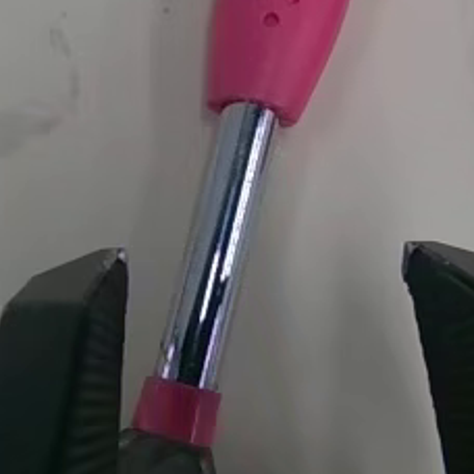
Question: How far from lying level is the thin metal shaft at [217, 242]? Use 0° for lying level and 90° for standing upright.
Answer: 3 degrees.

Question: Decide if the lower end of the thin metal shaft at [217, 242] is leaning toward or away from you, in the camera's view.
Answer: Toward me.

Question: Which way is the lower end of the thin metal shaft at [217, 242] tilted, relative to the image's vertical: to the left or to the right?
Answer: To the left.

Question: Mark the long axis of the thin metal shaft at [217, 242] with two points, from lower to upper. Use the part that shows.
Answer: [182, 382] and [251, 103]

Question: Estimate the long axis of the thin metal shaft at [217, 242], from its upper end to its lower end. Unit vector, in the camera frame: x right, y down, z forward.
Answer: x=-0.22, y=0.94, z=-0.27

